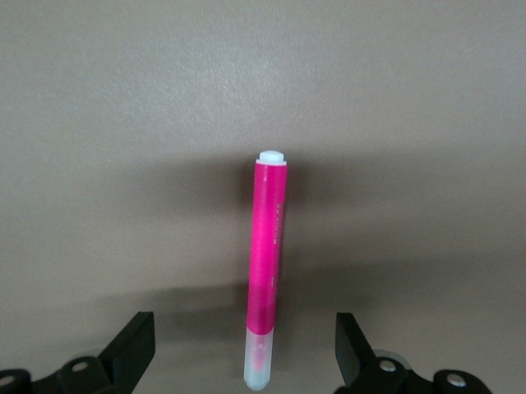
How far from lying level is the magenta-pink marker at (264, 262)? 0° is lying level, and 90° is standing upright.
2 degrees
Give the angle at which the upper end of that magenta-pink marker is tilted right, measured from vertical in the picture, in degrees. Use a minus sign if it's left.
4
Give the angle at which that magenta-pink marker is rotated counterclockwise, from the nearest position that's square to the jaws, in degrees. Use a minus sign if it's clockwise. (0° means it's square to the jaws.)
-5
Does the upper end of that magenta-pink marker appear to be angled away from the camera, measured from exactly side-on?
No
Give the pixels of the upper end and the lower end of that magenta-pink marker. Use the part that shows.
(271, 151) and (256, 389)
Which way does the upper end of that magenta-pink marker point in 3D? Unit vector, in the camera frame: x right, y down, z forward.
(0.06, -0.97, -0.24)
